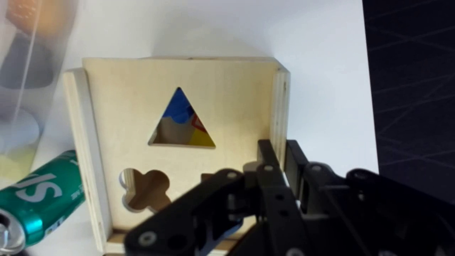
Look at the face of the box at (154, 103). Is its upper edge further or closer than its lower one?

Closer.

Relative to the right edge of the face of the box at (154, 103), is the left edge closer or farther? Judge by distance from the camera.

Farther.

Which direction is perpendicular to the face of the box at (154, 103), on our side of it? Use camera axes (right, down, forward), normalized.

x=-0.14, y=0.27, z=-0.95

